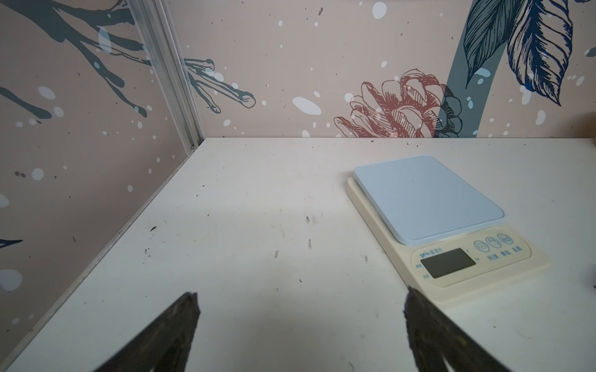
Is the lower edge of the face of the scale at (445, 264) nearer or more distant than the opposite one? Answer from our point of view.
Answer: Nearer
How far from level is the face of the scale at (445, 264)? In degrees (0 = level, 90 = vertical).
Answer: 8 deg
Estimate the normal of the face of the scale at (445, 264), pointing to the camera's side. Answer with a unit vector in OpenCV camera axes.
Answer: [-0.01, -0.69, -0.72]
